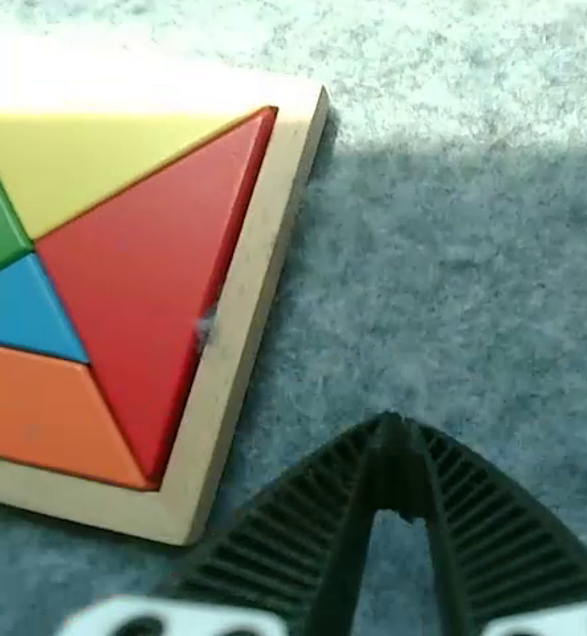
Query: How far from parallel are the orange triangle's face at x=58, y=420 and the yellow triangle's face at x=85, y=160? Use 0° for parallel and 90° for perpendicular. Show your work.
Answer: Normal (right, down, forward): (-0.31, -0.20, -0.93)
Other normal: (-0.28, -0.30, -0.91)
Result: 6 deg
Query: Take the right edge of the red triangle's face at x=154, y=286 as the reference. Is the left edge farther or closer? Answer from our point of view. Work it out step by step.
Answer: Normal (right, down, forward): (-0.27, -0.24, -0.93)
Result: Farther
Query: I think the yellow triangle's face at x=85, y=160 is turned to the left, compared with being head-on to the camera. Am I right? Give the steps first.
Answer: Normal (right, down, forward): (-0.28, -0.30, -0.91)
Result: Yes
